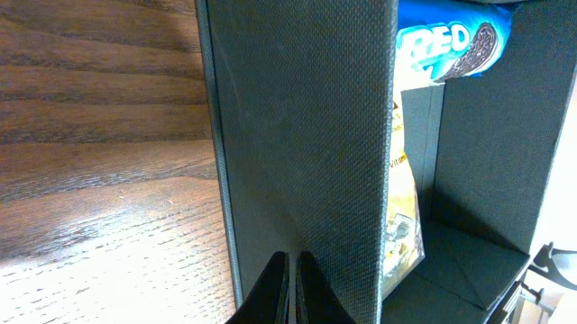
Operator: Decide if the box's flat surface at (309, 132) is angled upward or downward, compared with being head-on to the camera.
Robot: down
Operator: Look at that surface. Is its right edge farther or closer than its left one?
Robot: closer
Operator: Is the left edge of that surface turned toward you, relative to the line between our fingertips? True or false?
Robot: false
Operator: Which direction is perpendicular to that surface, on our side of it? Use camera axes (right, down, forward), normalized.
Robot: [-0.76, 0.23, -0.61]
